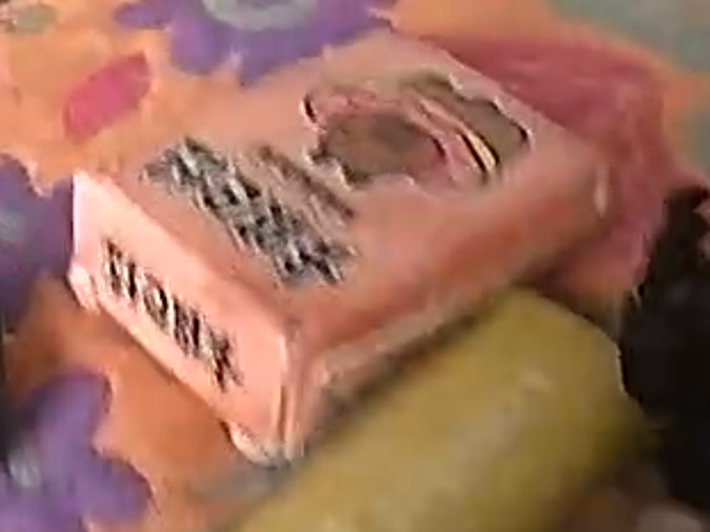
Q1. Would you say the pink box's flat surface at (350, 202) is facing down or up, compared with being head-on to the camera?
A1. Up.

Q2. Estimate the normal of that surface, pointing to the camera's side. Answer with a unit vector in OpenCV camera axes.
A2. [0.09, -0.74, -0.67]

